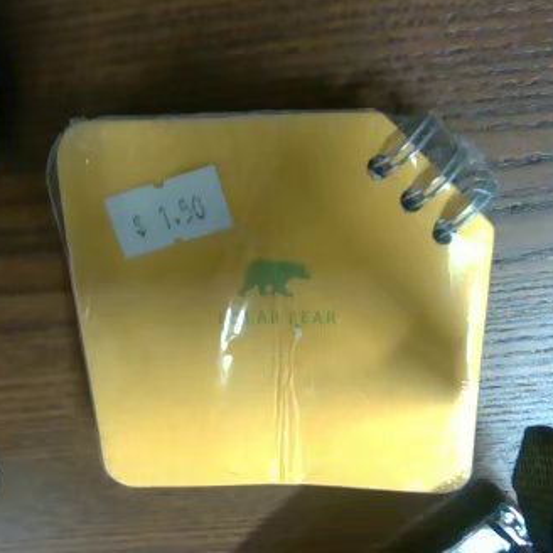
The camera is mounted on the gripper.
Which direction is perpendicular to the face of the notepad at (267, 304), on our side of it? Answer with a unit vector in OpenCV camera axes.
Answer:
x=-0.02, y=0.34, z=-0.94
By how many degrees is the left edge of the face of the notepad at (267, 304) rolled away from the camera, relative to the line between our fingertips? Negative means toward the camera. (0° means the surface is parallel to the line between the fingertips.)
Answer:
3
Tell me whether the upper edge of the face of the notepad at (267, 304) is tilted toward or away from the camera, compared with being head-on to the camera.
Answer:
toward the camera
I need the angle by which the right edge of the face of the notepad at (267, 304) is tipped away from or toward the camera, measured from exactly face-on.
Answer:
toward the camera by 2°
